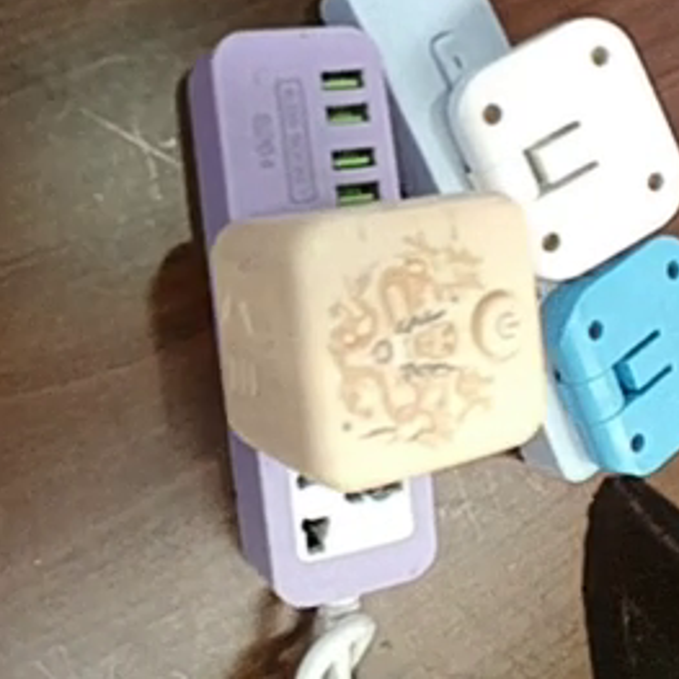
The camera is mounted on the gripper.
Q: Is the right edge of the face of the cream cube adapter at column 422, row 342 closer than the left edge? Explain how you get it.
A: Normal (right, down, forward): (0.42, 0.09, -0.90)
Result: nope
